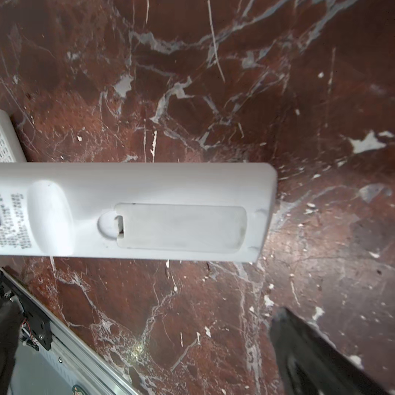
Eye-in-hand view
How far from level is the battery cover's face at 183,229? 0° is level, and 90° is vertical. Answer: 30°.
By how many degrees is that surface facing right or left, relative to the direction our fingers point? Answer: 9° left.
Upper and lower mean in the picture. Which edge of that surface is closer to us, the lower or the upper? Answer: Upper.
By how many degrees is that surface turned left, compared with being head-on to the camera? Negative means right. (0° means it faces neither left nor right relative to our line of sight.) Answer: 0
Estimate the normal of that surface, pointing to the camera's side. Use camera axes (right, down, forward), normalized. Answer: (0.06, 0.43, -0.90)
